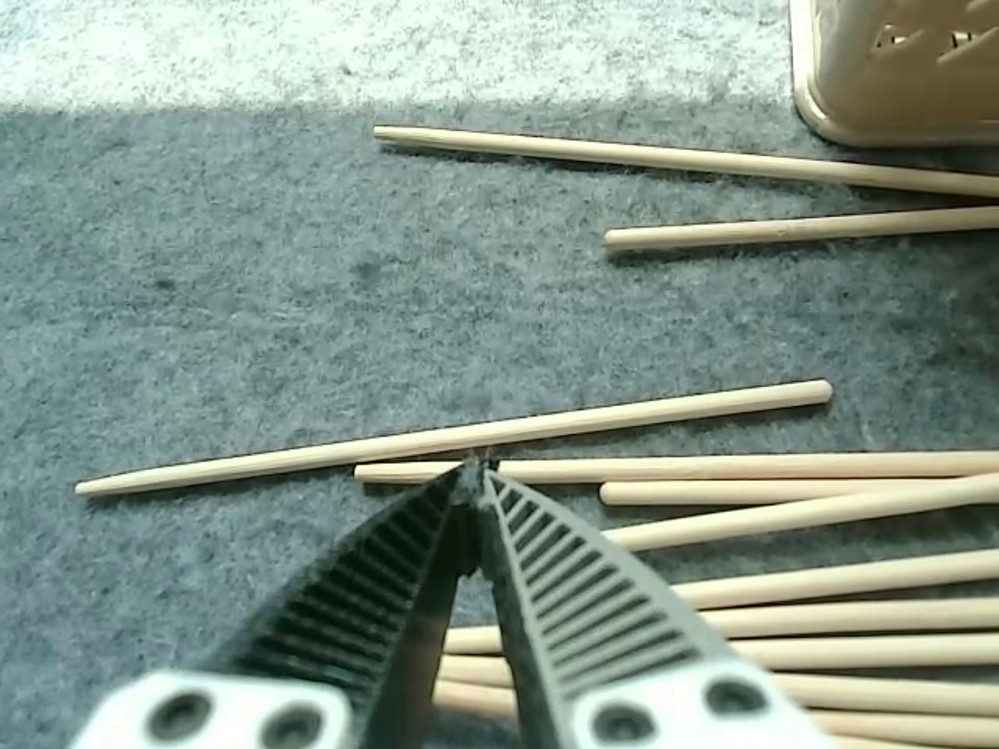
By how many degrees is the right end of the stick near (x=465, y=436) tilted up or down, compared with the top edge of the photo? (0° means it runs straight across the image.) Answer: 8° up.
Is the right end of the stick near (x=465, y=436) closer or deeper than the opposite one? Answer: Closer.
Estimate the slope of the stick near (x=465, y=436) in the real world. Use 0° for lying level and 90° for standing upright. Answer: 0°.
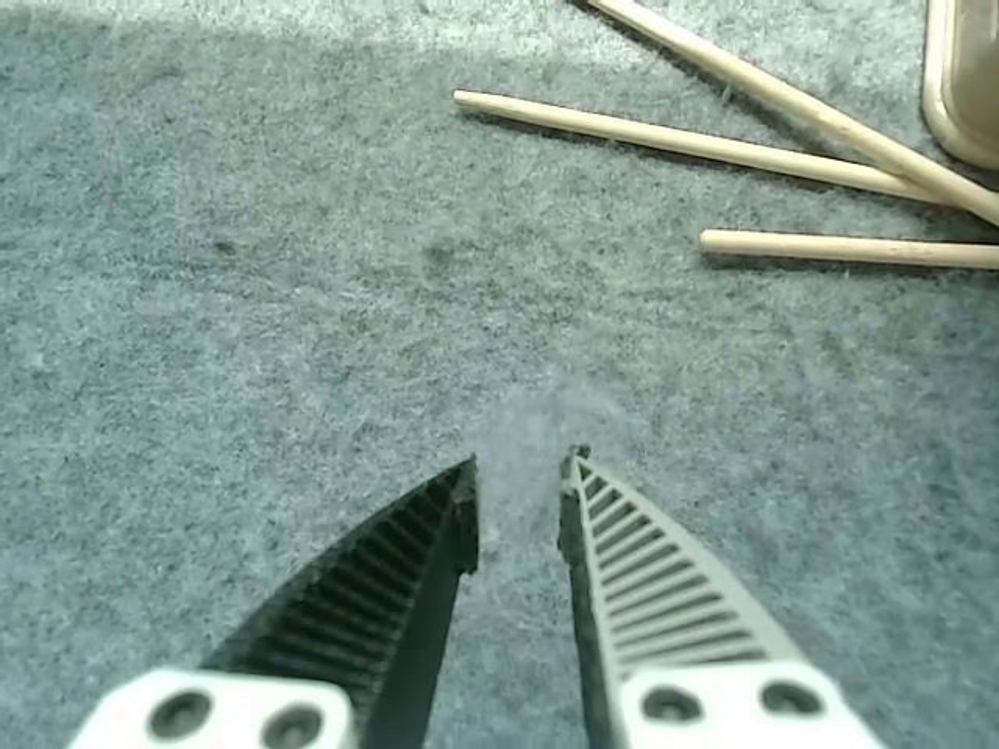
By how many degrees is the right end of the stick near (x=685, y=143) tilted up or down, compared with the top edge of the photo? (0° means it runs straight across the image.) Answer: 11° down.
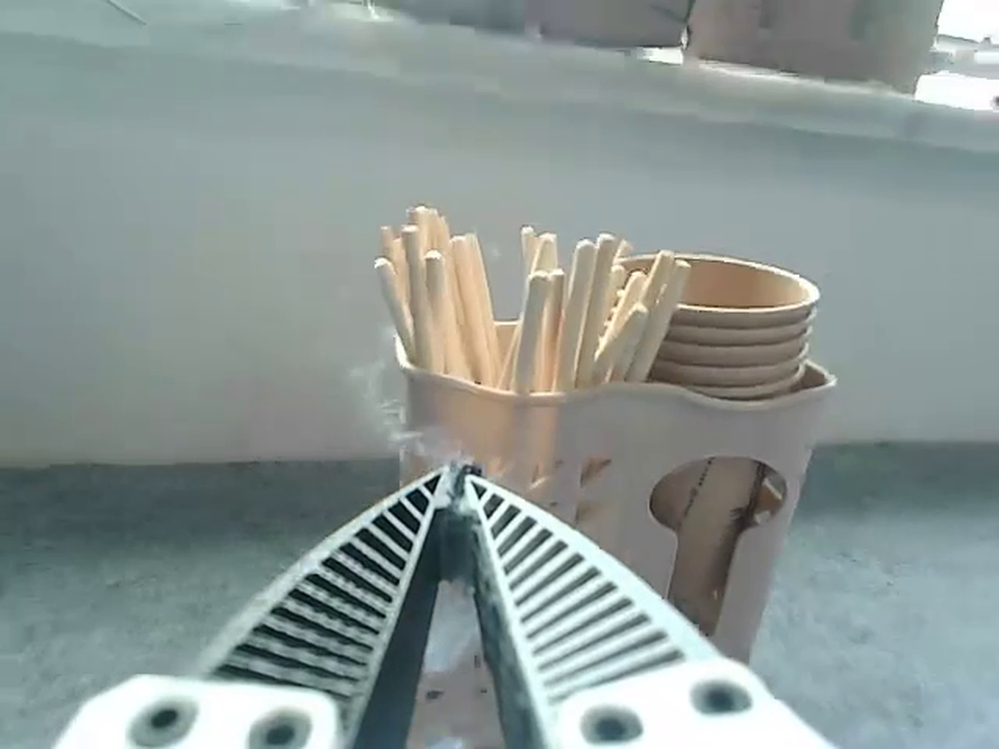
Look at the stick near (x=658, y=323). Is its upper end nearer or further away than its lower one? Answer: Nearer.
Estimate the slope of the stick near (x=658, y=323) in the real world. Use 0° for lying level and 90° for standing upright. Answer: 76°.
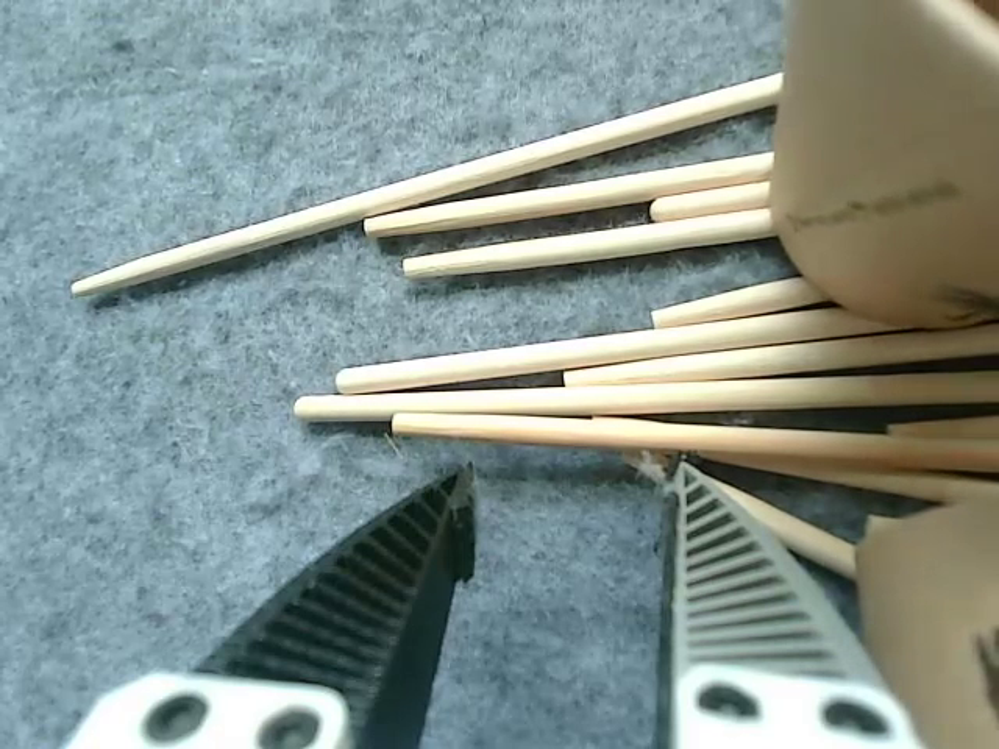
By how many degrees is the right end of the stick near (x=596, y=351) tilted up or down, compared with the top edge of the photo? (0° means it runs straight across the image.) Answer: 7° up.
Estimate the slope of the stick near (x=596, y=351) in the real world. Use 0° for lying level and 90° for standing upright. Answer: 0°.
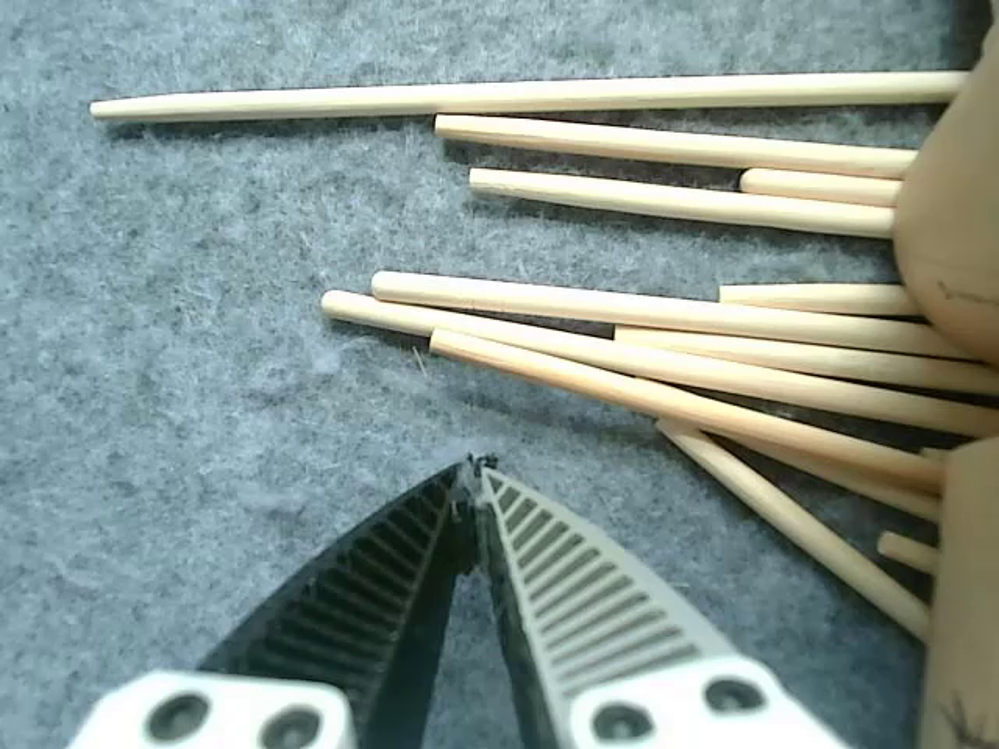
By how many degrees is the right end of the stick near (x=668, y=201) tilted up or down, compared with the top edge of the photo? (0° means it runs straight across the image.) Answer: 6° down.
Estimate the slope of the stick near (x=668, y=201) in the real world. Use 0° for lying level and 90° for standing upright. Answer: 1°.
